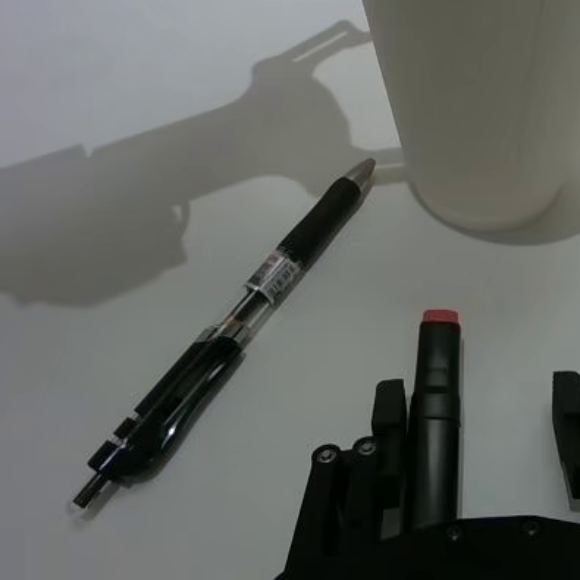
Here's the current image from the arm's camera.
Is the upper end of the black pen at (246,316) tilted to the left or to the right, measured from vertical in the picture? Right
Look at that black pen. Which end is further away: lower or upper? Upper
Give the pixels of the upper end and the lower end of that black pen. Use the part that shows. (372,159) and (88,512)
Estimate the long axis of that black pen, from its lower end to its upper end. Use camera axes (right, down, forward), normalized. [0.57, -0.77, 0.29]
